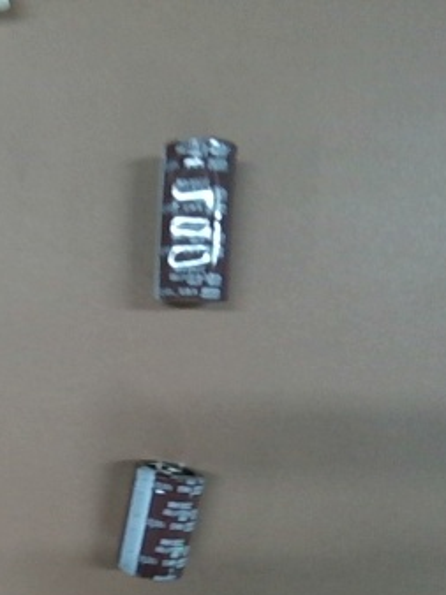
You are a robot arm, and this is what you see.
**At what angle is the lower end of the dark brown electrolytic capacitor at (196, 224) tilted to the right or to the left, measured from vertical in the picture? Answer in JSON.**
{"direction": "left", "degrees": 4}

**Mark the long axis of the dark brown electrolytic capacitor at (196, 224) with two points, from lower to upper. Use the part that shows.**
(190, 305) and (203, 138)

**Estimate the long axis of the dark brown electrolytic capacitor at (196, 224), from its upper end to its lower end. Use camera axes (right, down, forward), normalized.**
(-0.06, 1.00, -0.05)

